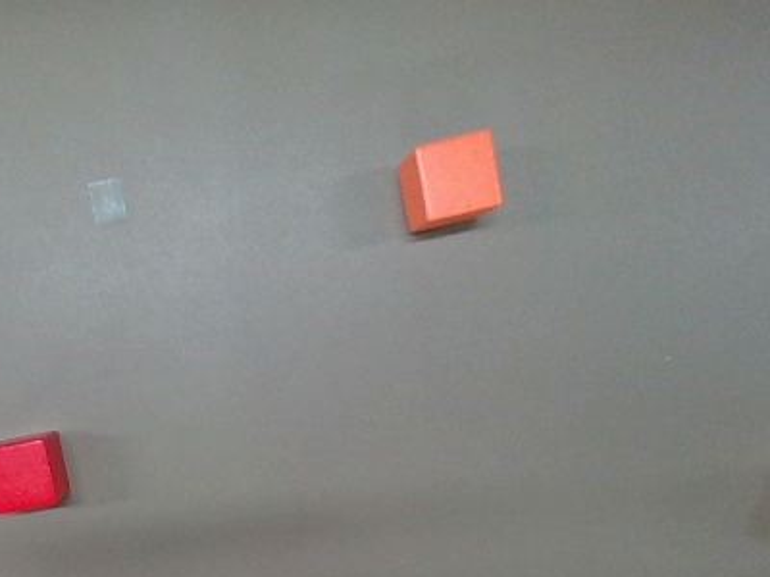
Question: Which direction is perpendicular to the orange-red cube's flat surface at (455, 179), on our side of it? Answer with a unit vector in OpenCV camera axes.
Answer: x=0.18, y=-0.01, z=-0.98

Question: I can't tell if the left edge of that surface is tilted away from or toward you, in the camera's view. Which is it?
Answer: toward

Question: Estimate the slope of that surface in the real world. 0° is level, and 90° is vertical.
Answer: 5°

